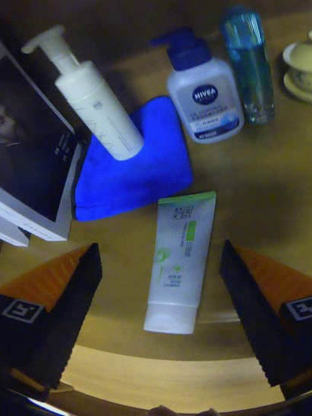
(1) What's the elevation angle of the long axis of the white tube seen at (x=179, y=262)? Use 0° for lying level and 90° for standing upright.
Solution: 1°.
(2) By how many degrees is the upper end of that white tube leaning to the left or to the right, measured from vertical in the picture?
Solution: 7° to the right.
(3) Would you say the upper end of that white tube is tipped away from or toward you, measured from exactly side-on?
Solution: Away from me.
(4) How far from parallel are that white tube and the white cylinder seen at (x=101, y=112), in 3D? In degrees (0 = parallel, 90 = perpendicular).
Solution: 84°.
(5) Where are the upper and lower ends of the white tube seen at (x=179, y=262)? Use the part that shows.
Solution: (x=187, y=189) and (x=168, y=333)
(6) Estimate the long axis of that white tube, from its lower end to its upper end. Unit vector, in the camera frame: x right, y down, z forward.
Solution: [0.14, -0.91, 0.39]
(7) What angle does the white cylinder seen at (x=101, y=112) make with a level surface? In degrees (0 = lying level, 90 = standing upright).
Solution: 83°.
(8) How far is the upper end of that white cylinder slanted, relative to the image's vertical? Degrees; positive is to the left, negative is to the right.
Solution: 36
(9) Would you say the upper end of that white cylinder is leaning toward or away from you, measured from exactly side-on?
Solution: Toward me.
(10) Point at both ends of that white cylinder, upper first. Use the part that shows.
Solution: (x=70, y=68) and (x=133, y=156)
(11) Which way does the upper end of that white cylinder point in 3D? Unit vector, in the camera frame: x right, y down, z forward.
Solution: [-0.38, -0.50, -0.78]
